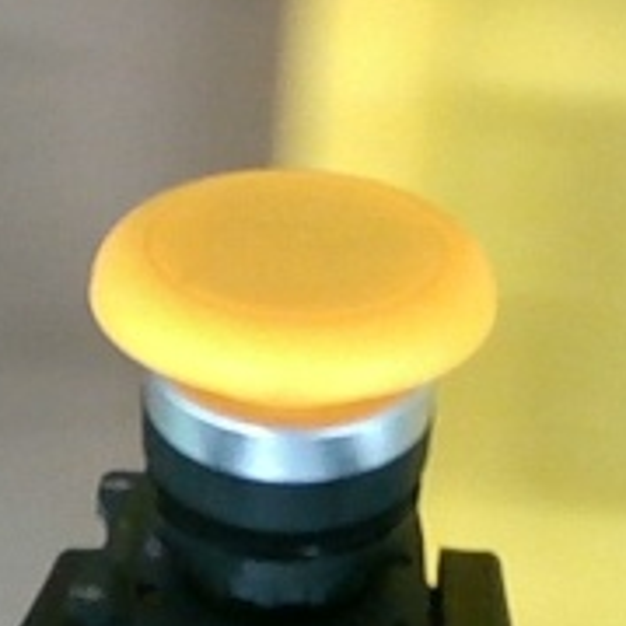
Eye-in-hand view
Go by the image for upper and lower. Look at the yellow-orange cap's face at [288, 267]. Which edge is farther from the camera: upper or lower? upper
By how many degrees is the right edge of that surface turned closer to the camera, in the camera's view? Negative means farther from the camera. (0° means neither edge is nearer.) 0
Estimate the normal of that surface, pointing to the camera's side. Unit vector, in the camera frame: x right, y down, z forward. x=0.01, y=-0.79, z=-0.62
